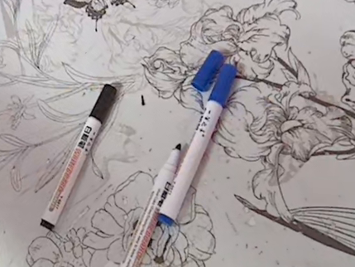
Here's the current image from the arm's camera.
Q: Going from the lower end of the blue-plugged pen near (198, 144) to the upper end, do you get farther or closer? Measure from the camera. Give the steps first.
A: Ends: upper (231, 63); lower (166, 225)
Axis, lower to upper (right, down, forward): (0.39, -0.88, 0.28)
Result: Farther.
